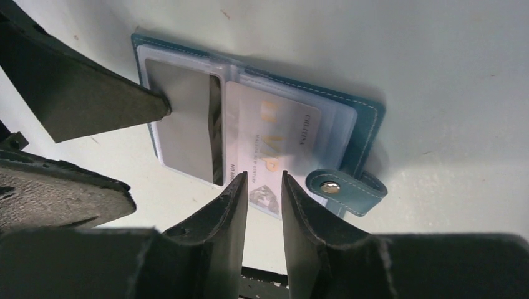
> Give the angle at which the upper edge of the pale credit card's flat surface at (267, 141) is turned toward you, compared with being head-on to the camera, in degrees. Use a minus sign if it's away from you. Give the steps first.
Normal (right, down, forward): [-0.46, 0.50, -0.73]
Result: 33
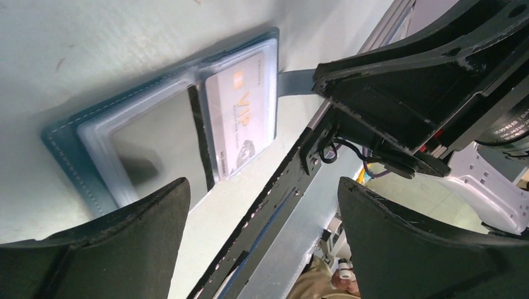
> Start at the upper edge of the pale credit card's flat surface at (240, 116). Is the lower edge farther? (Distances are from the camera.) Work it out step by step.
Normal (right, down, forward): [0.80, 0.40, -0.45]
Result: Yes
